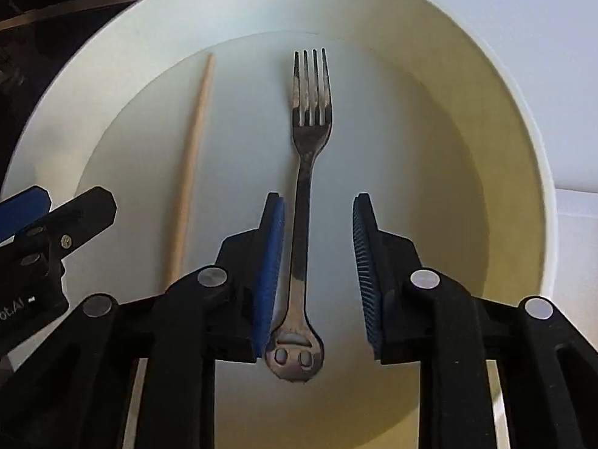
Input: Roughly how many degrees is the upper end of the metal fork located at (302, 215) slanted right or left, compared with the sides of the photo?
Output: 4° right
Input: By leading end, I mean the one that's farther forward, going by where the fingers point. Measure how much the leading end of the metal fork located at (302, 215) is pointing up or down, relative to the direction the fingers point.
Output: 49° up
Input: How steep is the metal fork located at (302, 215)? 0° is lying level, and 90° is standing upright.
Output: 1°
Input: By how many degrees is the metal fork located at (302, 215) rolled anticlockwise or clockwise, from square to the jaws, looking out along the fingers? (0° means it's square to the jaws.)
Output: 4° clockwise
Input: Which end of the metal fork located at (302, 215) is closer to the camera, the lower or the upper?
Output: lower
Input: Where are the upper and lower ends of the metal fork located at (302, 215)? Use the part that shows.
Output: (313, 48) and (293, 381)
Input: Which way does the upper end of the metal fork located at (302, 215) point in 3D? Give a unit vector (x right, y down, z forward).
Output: x=0.06, y=-0.98, z=0.18
